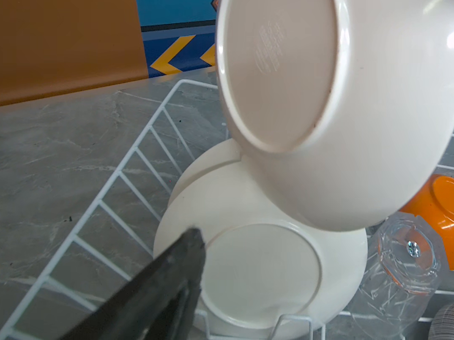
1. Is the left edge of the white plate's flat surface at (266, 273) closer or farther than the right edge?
farther
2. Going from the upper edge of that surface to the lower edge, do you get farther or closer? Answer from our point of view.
farther
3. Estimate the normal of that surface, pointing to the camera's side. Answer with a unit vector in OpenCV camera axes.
x=-0.29, y=0.53, z=-0.80
